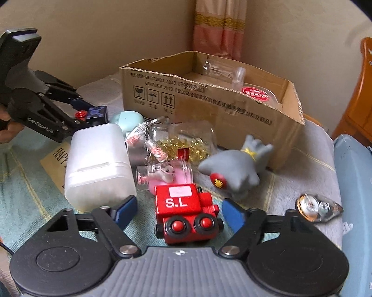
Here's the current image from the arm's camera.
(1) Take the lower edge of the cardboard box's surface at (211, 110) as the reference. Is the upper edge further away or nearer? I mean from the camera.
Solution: nearer
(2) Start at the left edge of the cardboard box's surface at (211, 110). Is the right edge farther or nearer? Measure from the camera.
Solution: nearer
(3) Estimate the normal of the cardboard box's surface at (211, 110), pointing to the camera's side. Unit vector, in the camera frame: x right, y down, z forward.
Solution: [-0.46, 0.55, -0.70]
